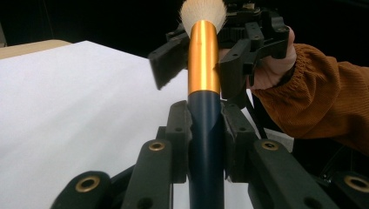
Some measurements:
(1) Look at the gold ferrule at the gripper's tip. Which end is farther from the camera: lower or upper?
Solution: the upper end
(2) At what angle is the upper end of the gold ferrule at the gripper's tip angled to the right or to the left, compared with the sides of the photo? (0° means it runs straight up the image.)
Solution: 1° to the right
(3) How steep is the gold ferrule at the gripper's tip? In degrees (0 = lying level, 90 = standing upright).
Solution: 37°
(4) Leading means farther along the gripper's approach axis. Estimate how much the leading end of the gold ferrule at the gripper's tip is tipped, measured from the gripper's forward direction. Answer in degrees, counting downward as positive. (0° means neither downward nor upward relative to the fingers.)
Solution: -50
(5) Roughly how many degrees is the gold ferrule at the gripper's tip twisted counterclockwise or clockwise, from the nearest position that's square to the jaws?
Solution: 4° clockwise
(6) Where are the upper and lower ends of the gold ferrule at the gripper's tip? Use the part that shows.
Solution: (x=203, y=20) and (x=203, y=93)
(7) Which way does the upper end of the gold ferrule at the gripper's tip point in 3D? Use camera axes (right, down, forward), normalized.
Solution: x=0.05, y=-0.92, z=0.38
